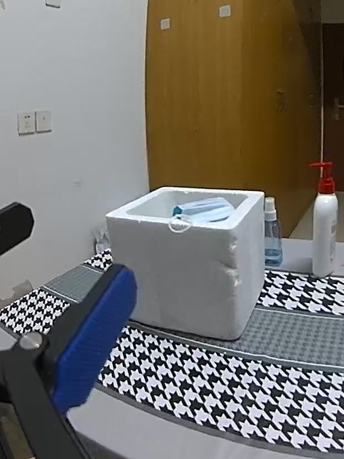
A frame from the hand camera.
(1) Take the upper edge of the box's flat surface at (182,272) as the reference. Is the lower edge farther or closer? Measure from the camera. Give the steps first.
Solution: Normal (right, down, forward): [-0.47, 0.32, -0.82]
Result: Farther
